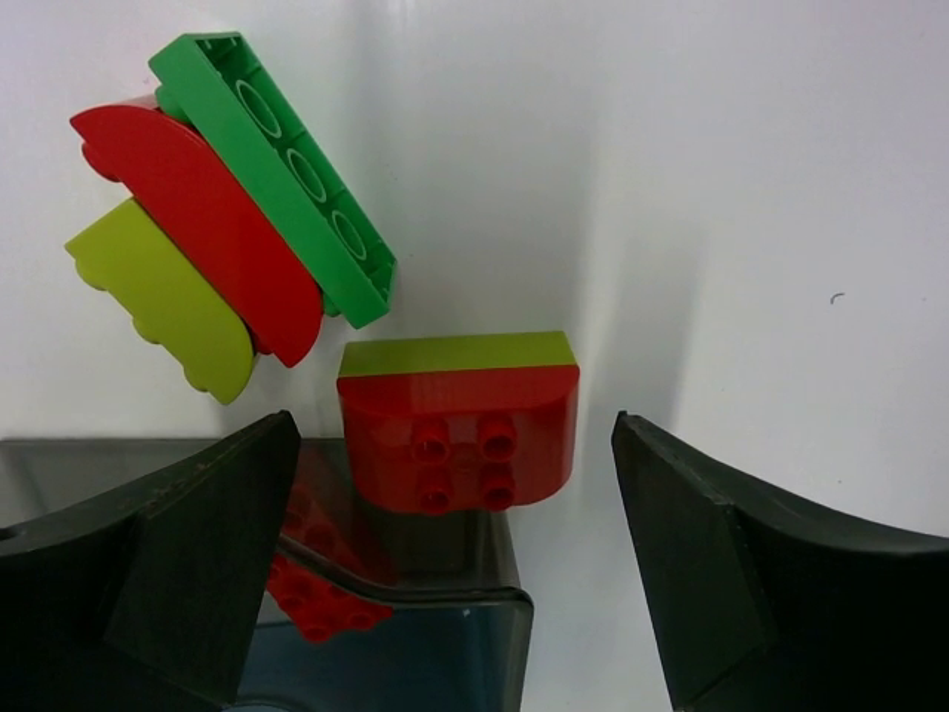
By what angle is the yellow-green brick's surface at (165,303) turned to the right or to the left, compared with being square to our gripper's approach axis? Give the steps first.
Normal (right, down, forward): x=0.04, y=0.51, z=-0.86
Fingers: x=0.00, y=-0.76, z=0.65
Result: right by 3°
